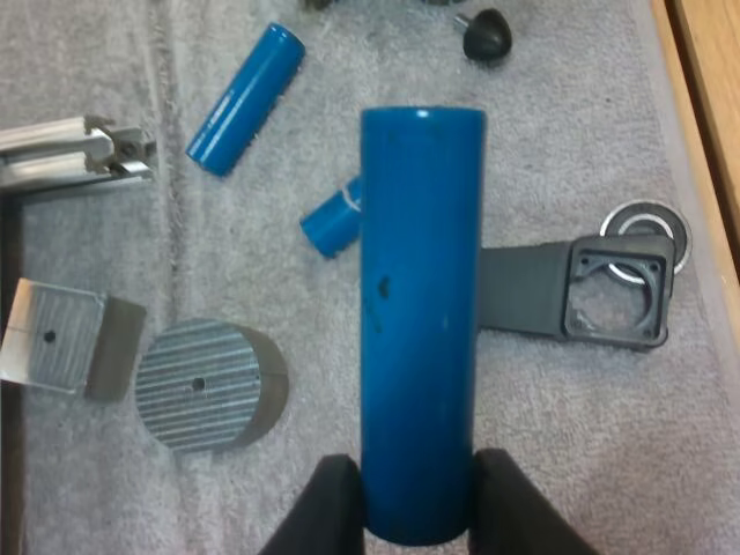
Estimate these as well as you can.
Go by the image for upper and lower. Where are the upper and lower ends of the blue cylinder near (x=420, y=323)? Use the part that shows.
(x=429, y=108) and (x=412, y=545)
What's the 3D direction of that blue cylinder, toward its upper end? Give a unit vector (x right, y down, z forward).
x=0.02, y=-0.98, z=-0.19
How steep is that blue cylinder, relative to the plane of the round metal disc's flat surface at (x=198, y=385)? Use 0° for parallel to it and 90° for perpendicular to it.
18°.
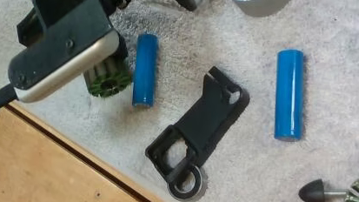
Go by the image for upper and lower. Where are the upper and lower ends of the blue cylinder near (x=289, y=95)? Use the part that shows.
(x=291, y=50) and (x=288, y=140)
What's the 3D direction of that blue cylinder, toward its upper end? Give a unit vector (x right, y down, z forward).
x=0.07, y=-0.97, z=0.25
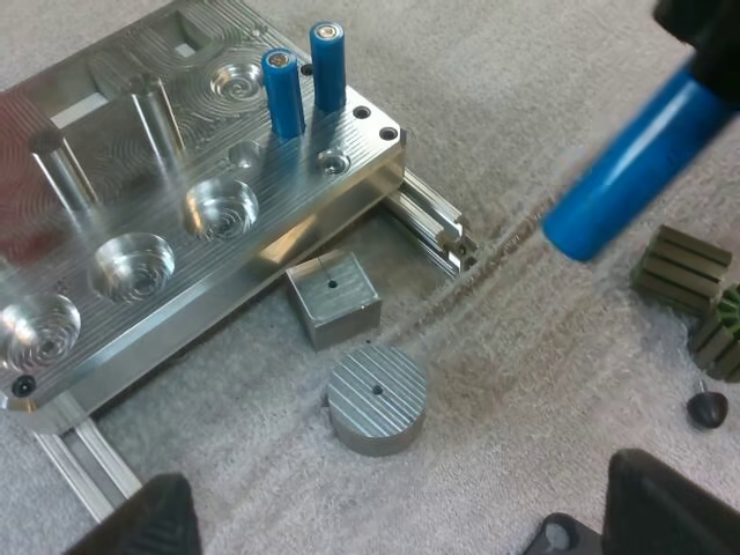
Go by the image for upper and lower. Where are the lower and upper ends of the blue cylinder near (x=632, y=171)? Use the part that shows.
(x=559, y=249) and (x=712, y=85)
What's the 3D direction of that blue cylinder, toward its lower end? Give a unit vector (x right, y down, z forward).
x=-0.46, y=0.65, z=0.60
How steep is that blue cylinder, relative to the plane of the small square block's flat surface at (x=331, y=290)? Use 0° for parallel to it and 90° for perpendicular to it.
58°.
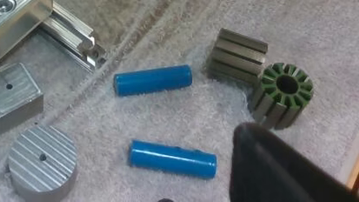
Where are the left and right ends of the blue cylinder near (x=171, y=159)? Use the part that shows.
(x=129, y=152) and (x=215, y=167)
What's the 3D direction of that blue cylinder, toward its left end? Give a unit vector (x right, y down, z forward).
x=-0.98, y=-0.15, z=-0.11
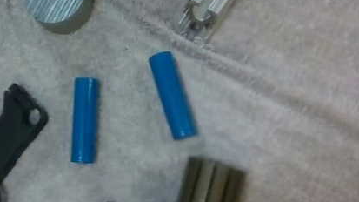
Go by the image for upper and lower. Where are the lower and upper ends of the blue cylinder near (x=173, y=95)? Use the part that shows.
(x=185, y=138) and (x=160, y=52)
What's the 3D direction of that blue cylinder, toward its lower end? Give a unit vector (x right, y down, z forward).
x=0.27, y=0.94, z=-0.18
